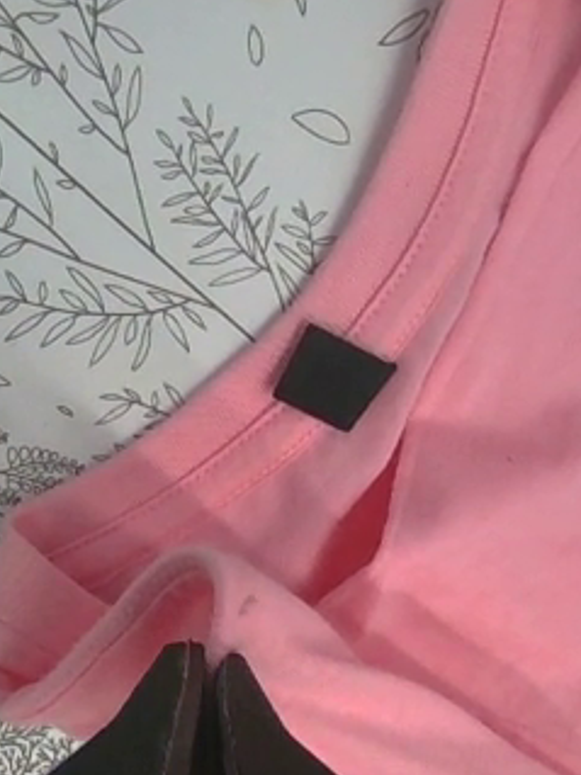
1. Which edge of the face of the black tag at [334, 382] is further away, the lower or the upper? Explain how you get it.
Normal (right, down, forward): [0.27, 0.26, -0.93]
Result: Lower.
